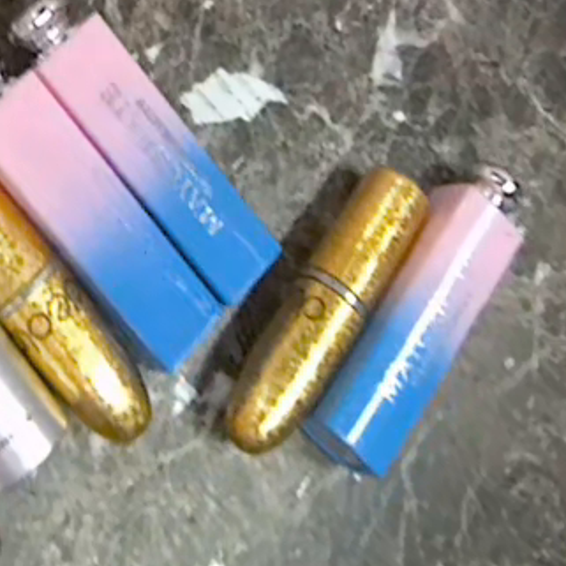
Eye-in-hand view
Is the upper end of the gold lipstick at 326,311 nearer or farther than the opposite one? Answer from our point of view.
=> Farther
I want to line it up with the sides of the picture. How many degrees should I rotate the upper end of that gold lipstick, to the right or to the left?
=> Turn it left by 31 degrees
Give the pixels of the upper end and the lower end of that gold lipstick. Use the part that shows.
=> 407,176 and 243,449
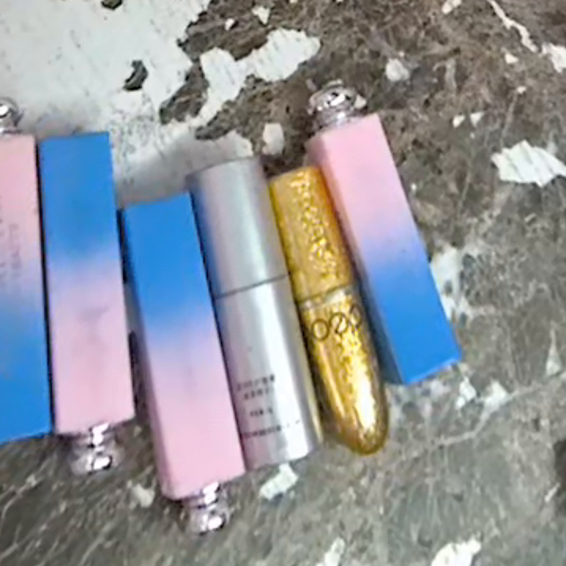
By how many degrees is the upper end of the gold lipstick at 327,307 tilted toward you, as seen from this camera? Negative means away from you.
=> 4
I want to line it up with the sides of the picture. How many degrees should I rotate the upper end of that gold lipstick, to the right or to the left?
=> Turn it right by 14 degrees
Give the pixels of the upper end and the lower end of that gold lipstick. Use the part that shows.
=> 292,170 and 364,455
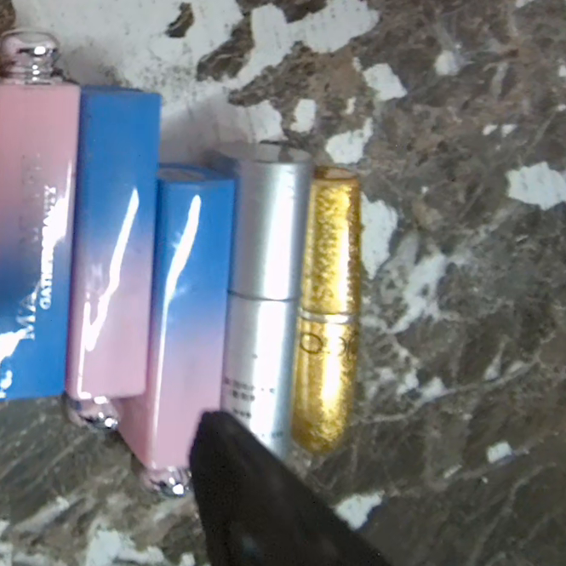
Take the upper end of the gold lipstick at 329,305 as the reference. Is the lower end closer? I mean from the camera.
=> Nope
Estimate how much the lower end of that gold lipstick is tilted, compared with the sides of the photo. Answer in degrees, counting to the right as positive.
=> -3
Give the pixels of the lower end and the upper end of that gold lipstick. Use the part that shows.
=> 321,455 and 336,167
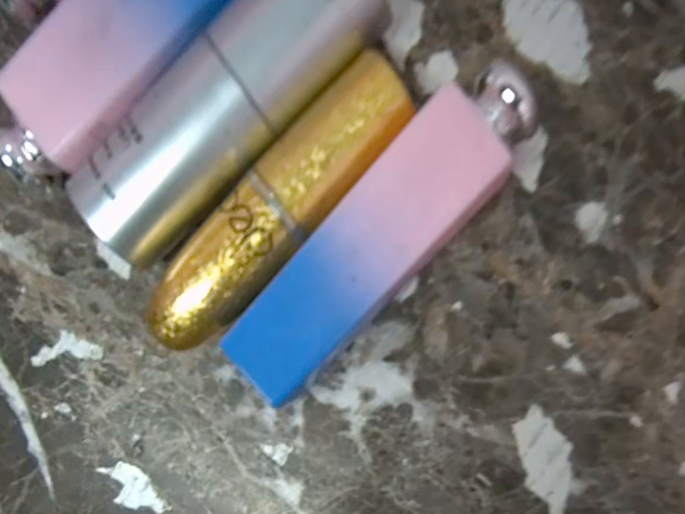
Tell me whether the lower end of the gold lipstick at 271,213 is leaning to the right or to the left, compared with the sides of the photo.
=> Left
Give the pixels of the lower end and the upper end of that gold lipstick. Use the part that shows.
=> 163,343 and 393,67
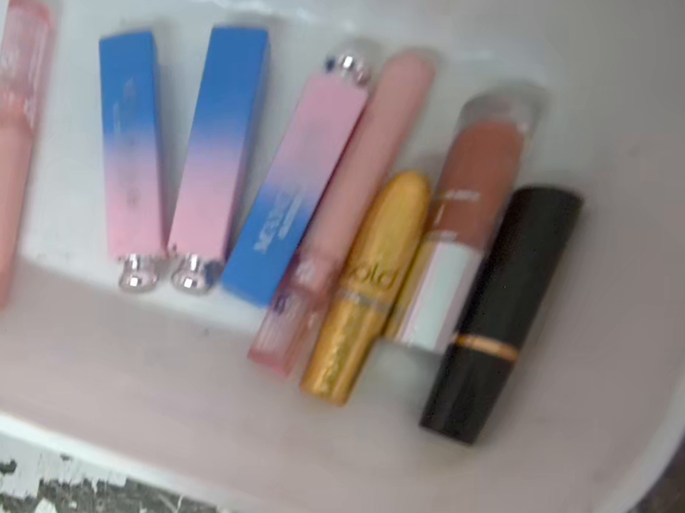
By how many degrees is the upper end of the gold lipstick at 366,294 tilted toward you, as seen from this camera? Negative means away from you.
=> -6
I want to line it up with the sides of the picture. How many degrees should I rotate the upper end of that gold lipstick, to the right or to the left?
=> Turn it left by 22 degrees
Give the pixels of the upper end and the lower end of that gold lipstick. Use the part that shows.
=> 415,172 and 324,400
